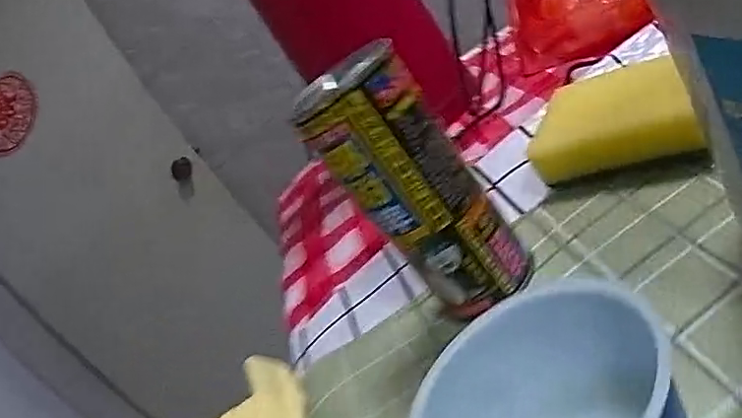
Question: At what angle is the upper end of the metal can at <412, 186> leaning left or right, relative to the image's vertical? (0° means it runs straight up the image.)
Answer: 38 degrees left.

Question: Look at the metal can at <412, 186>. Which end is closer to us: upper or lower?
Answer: Upper.

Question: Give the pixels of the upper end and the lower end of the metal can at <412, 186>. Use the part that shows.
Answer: <325, 71> and <503, 301>

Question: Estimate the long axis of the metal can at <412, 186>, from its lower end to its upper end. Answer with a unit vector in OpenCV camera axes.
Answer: x=-0.62, y=-0.72, z=-0.31

